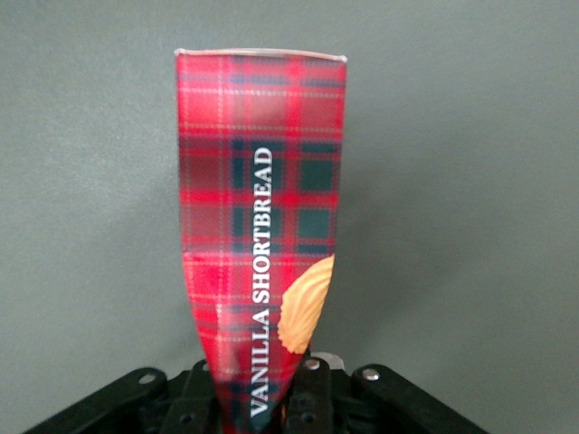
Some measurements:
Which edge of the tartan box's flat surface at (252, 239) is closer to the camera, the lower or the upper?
The upper edge.

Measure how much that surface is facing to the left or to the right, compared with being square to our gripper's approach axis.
5° to the right.

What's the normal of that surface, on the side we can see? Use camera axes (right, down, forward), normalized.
[0.09, 0.13, -0.99]

